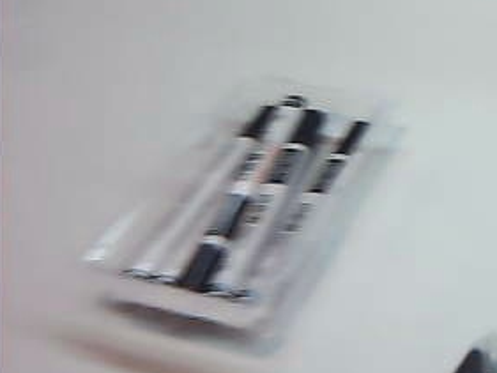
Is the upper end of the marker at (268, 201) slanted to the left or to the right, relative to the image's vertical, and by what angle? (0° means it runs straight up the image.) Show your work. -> Ends: upper (322, 112); lower (209, 297)
Result: to the right by 31 deg
